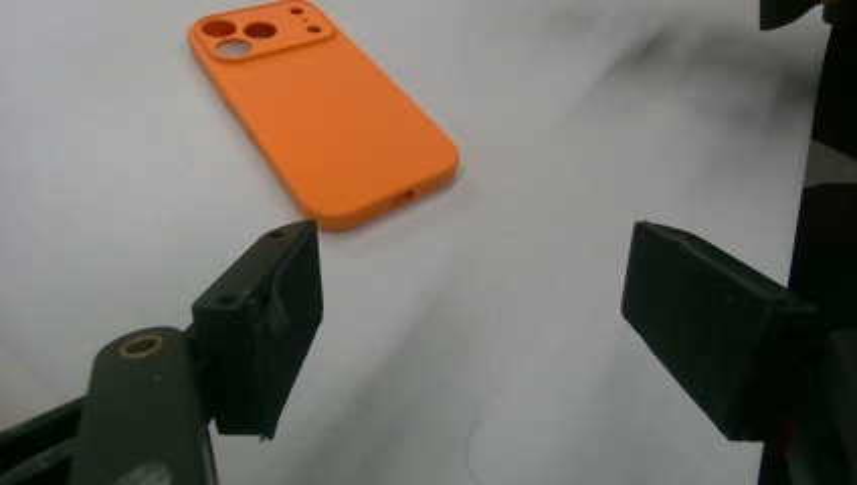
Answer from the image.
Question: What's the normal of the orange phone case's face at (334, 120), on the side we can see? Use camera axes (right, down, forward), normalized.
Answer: [0.13, -0.56, -0.82]

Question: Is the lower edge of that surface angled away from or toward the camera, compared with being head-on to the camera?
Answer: Toward

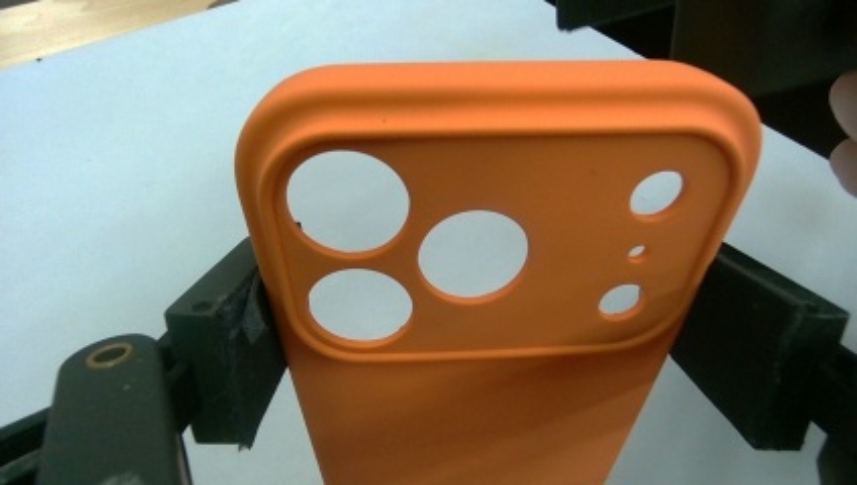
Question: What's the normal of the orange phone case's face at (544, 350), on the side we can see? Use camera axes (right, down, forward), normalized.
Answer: [0.07, 0.54, -0.84]

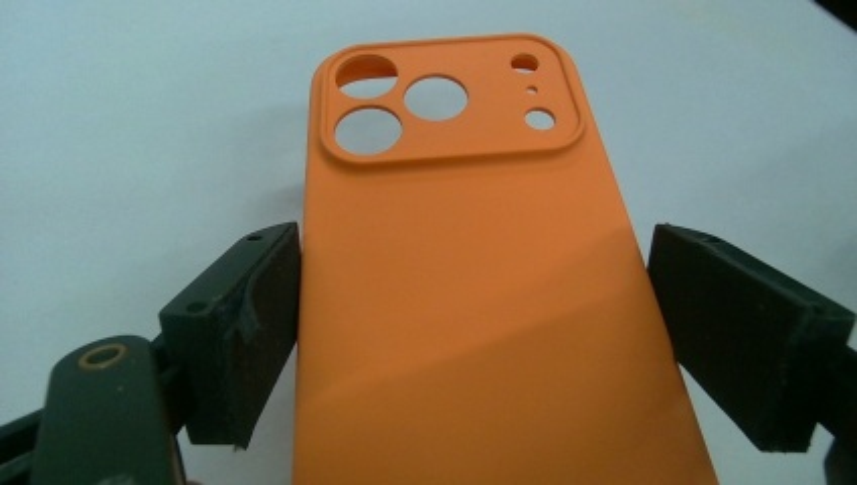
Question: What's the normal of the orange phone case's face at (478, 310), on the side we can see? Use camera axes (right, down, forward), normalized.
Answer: [0.00, -0.43, -0.90]

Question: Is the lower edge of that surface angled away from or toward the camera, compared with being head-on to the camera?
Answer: Toward

